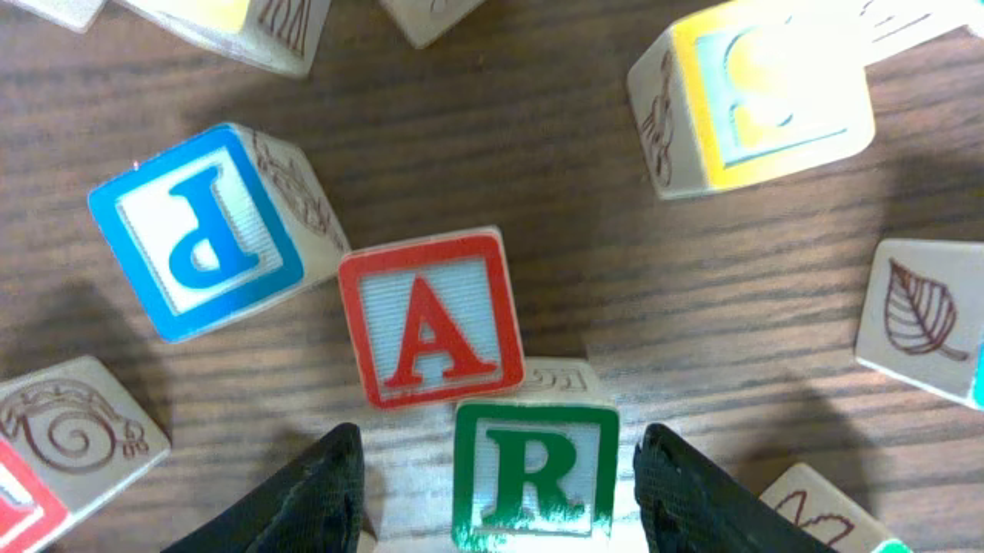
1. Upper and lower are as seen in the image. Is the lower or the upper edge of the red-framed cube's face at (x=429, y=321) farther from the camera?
the lower edge
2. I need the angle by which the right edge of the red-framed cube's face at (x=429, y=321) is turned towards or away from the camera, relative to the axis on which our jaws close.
away from the camera by 1°
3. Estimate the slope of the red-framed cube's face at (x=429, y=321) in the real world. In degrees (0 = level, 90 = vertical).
2°
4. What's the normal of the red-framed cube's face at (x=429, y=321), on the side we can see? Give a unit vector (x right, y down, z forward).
[0.01, 0.14, -0.99]
